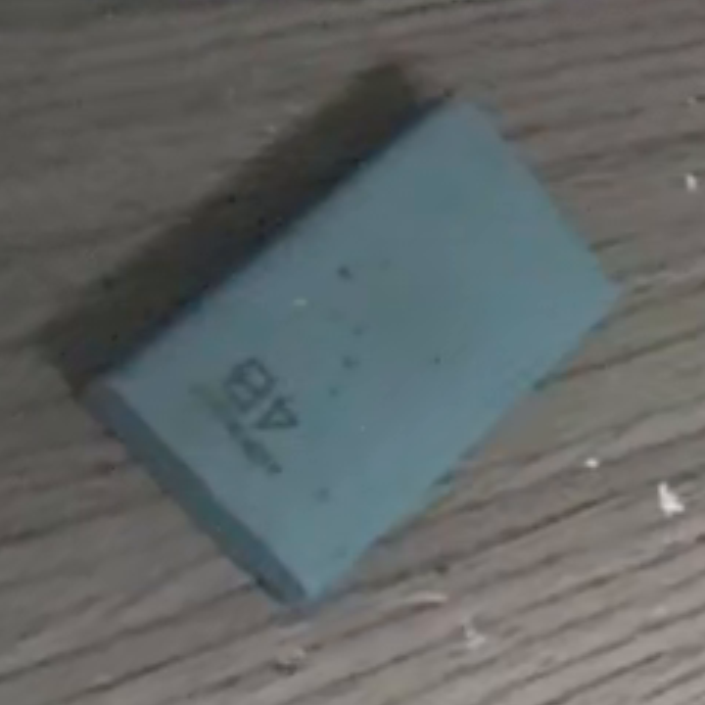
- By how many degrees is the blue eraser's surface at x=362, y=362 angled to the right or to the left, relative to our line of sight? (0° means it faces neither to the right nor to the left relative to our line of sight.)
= 24 degrees right.
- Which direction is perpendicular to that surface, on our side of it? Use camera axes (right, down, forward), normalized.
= (0.40, -0.19, -0.90)
